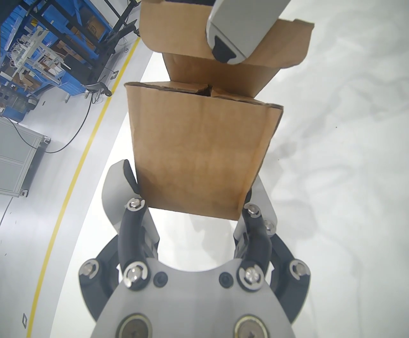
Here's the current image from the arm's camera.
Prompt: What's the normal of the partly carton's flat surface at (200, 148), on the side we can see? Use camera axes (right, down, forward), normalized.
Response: [-0.05, 0.49, -0.87]

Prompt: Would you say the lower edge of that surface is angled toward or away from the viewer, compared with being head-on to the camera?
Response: away

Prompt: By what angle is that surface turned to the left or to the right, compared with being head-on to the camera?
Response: left by 4°

